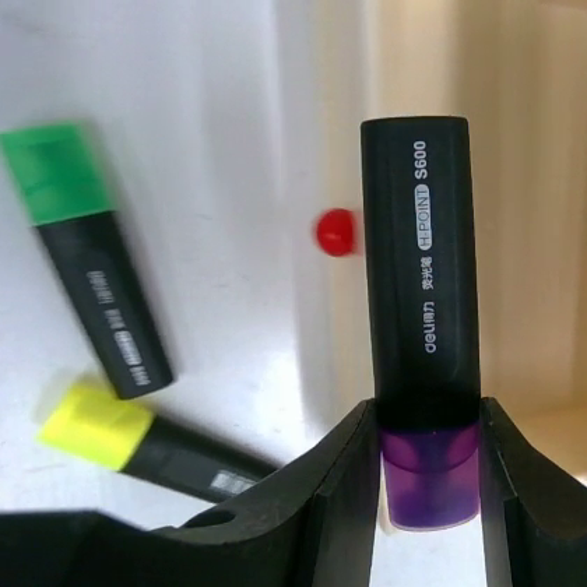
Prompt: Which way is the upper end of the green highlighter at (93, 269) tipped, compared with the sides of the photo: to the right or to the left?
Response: Left

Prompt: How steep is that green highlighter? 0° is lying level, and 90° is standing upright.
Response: 2°

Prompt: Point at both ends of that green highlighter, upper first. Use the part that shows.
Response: (35, 126) and (143, 394)

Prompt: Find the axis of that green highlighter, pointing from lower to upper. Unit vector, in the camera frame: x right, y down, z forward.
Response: x=-0.25, y=-0.95, z=-0.19

